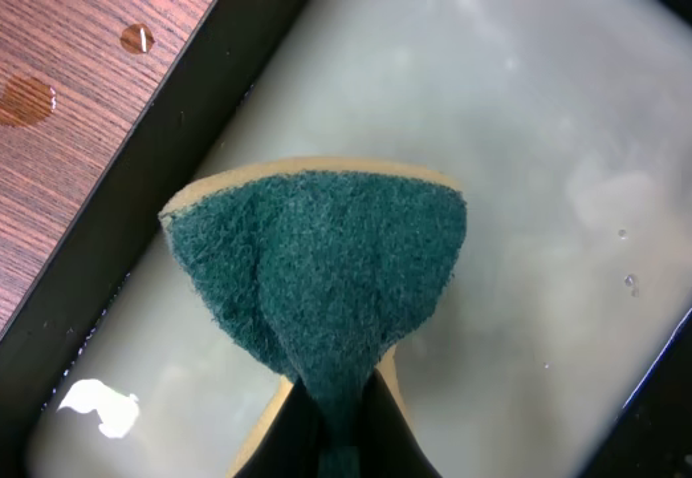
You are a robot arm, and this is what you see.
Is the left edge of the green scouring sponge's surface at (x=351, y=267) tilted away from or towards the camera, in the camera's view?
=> towards the camera
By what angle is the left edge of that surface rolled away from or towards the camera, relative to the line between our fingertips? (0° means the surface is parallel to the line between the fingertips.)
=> towards the camera by 12 deg
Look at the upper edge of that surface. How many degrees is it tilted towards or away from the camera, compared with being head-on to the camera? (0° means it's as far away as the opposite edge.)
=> towards the camera by 6 deg
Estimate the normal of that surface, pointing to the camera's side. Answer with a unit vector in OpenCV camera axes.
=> x=0.22, y=0.05, z=-0.98
